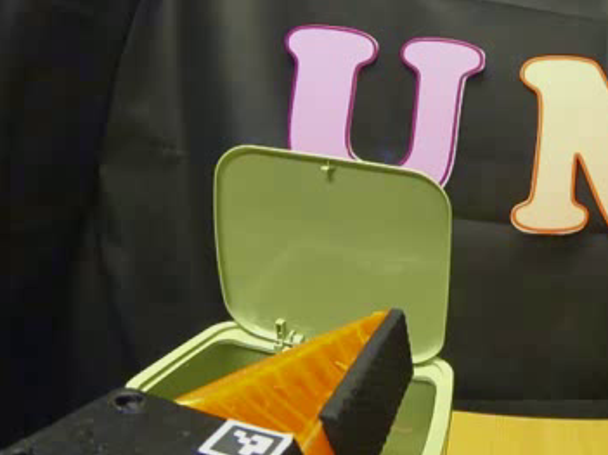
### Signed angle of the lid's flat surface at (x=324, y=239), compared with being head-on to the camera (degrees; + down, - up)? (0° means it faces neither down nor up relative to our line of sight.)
21

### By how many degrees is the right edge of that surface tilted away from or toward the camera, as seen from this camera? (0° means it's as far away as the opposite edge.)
toward by 18°

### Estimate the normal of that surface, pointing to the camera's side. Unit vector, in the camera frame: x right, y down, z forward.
x=-0.32, y=0.33, z=-0.89

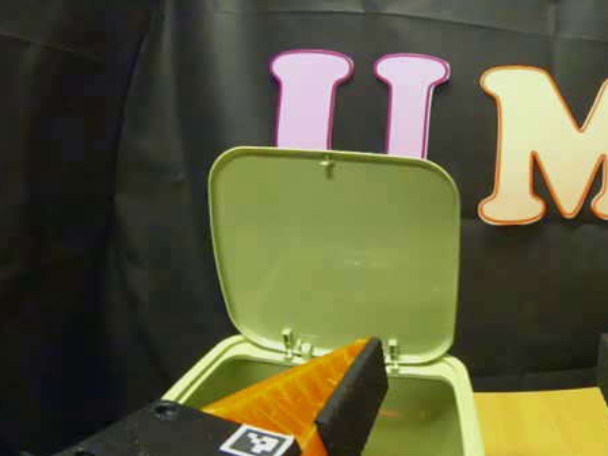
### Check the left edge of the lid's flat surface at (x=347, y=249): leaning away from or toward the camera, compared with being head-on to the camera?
away

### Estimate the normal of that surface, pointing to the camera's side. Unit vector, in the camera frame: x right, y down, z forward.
x=-0.26, y=0.32, z=-0.91

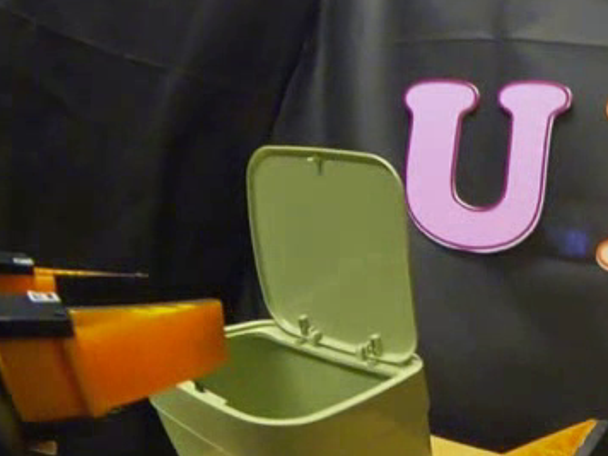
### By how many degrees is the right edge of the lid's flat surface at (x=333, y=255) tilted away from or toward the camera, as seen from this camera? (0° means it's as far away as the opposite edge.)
toward by 44°

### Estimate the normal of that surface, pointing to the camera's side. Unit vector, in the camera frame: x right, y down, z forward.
x=-0.72, y=0.18, z=-0.67

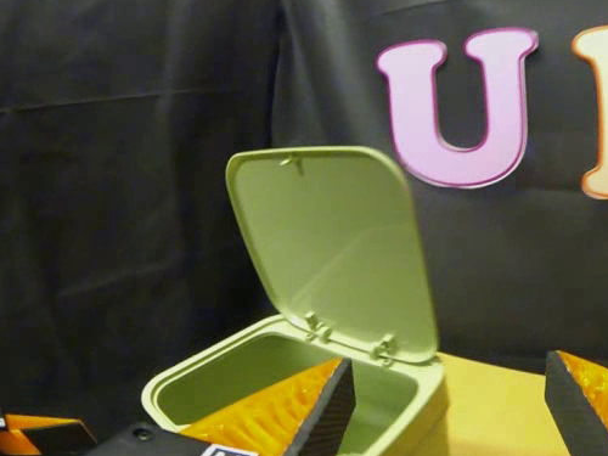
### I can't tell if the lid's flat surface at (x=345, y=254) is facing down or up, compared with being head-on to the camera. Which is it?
down

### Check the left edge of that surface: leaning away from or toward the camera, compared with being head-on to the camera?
away

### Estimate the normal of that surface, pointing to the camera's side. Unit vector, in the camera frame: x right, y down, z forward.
x=-0.69, y=0.44, z=-0.57

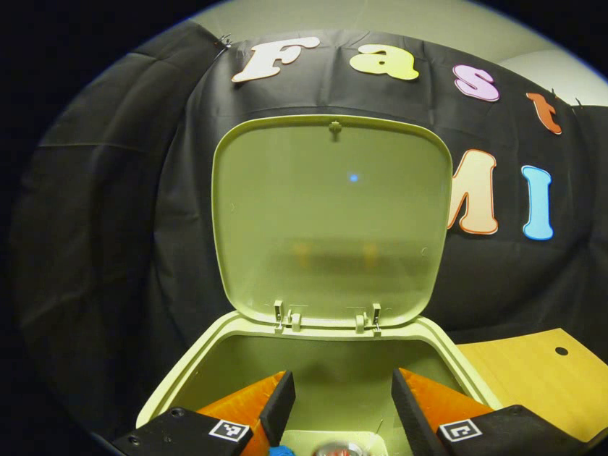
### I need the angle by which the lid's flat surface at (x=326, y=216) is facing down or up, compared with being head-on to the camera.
down by 8°

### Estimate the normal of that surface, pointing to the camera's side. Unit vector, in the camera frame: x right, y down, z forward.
x=-0.10, y=0.19, z=-0.98

